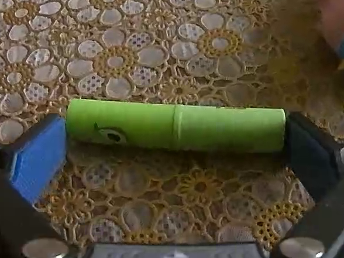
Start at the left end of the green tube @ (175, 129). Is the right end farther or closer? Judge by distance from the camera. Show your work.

Ends: right (285, 136); left (65, 116)
Axis, left to right (right, down, forward): x=0.99, y=0.09, z=-0.14
Result: closer

